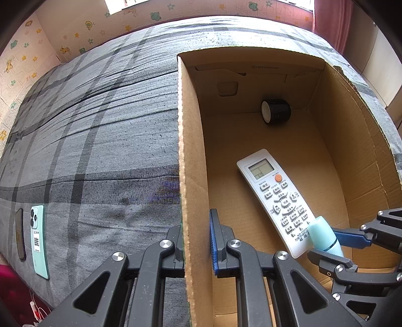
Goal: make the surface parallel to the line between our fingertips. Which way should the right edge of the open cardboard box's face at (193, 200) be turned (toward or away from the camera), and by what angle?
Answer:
Turn it toward the camera by 67°
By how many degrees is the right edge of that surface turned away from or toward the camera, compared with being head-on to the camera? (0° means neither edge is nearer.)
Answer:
Away from the camera by 68°
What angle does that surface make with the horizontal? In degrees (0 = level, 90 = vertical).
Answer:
74°
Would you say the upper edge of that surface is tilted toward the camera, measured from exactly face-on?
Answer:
No
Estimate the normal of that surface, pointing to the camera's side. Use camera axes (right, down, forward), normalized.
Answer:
[0.93, -0.23, -0.29]
